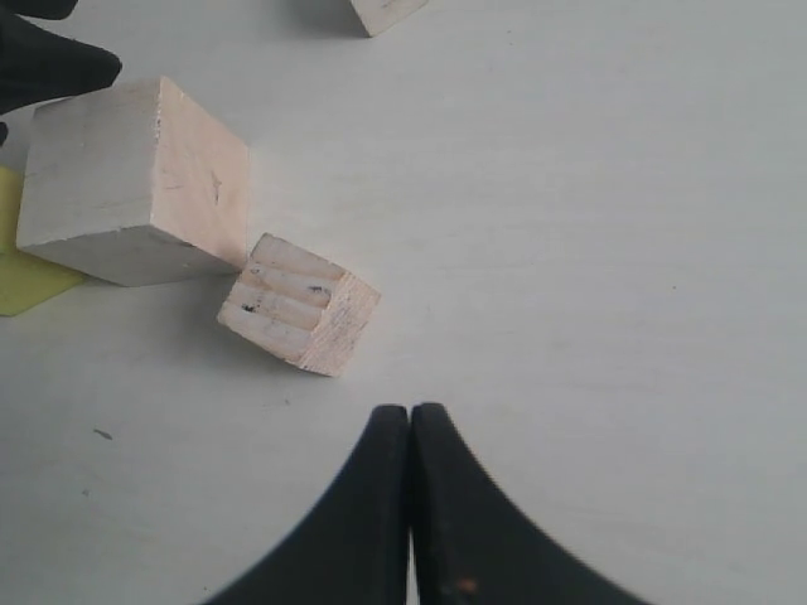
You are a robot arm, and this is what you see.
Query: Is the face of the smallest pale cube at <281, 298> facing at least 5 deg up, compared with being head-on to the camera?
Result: yes
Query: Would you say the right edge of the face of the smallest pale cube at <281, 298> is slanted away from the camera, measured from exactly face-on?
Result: no
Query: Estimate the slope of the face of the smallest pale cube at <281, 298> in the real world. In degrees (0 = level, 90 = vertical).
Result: 1 deg
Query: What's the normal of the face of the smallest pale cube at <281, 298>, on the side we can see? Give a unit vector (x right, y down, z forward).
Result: (-0.32, -0.22, -0.92)
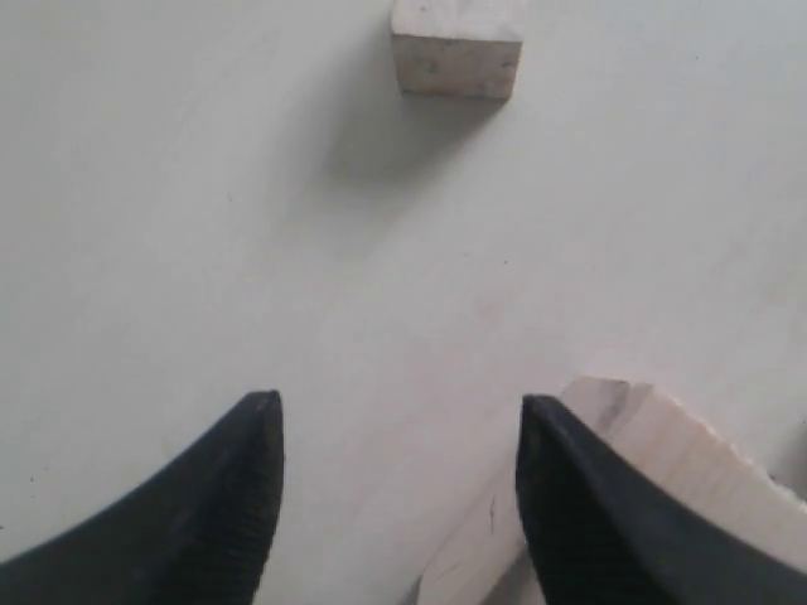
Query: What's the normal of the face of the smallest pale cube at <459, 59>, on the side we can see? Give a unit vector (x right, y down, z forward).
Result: (-0.12, 0.99, -0.11)
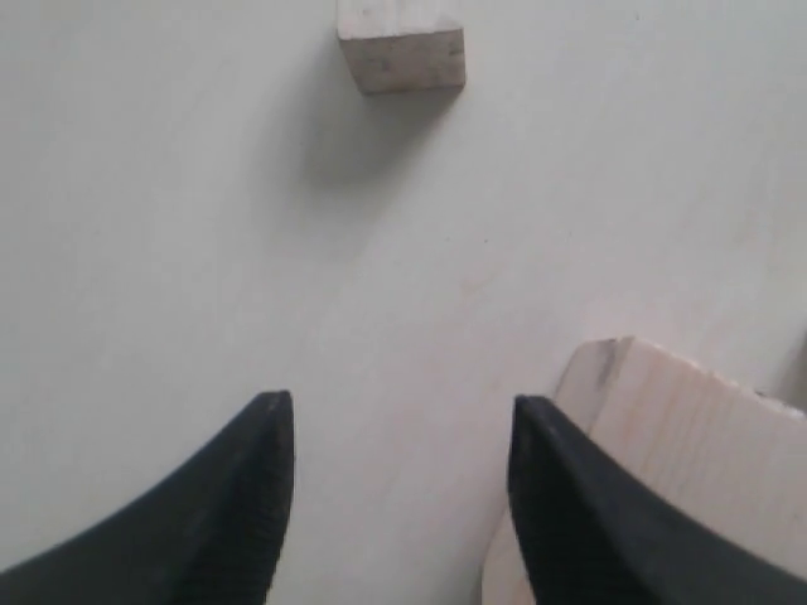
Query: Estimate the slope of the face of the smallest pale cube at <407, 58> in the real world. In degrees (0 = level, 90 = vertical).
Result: 87 deg
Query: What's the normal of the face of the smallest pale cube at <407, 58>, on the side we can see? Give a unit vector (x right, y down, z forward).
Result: (0.03, 0.99, -0.12)
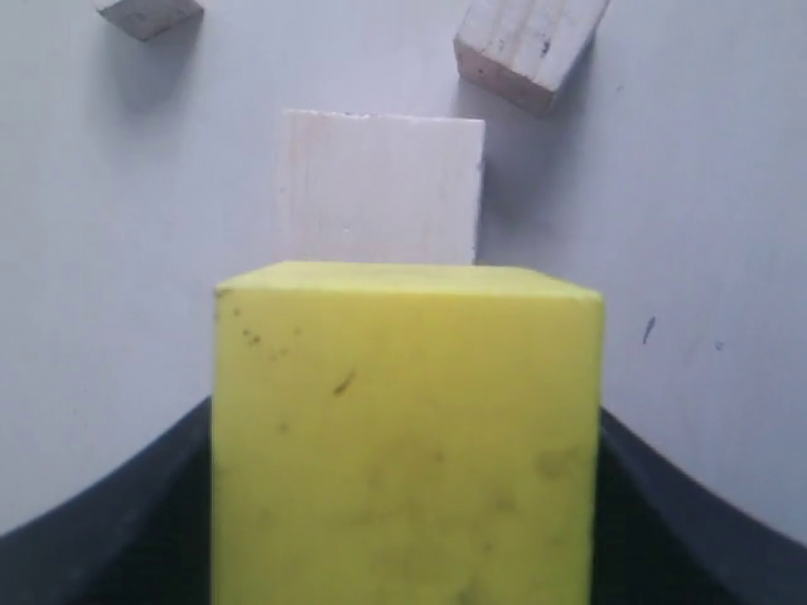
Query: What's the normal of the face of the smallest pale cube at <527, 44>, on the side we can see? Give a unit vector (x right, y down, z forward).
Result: (-0.12, 0.10, -0.99)
